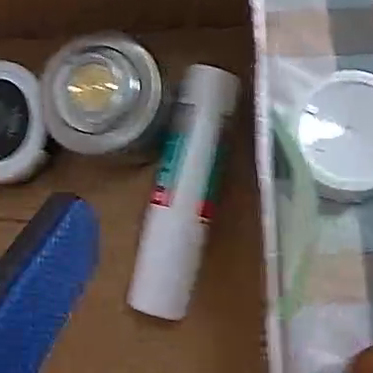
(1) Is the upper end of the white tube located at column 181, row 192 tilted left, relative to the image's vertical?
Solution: no
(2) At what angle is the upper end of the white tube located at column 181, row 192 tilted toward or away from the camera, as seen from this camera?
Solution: toward the camera by 1 deg
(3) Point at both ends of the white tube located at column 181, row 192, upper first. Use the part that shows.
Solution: column 212, row 66 and column 154, row 318
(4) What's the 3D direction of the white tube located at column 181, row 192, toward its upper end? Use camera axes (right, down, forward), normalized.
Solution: x=0.24, y=-0.97, z=0.00
